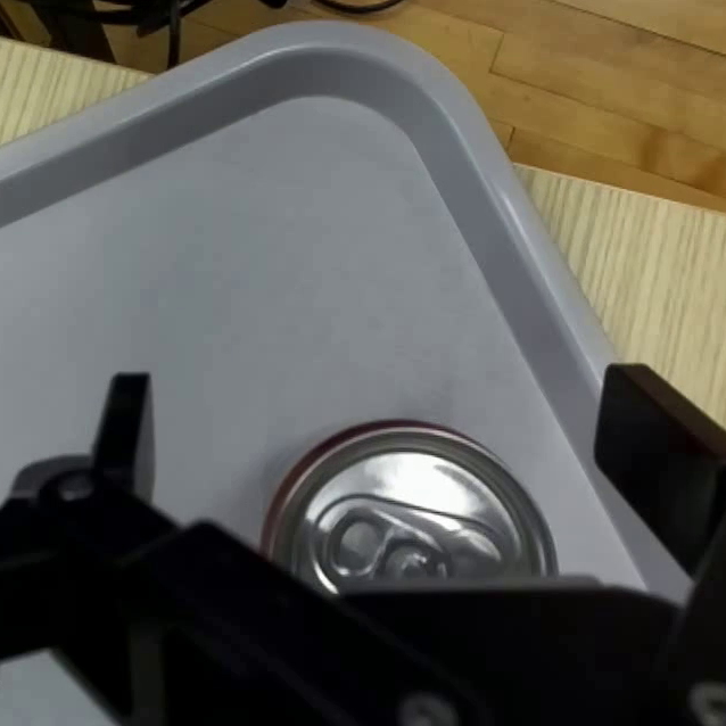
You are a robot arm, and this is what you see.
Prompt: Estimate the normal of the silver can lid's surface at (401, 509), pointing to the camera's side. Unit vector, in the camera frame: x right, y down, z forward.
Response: [0.08, -0.17, -0.98]

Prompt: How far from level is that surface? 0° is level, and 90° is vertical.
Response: 6 degrees

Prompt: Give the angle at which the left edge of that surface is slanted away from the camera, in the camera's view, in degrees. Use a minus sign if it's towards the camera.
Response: -7

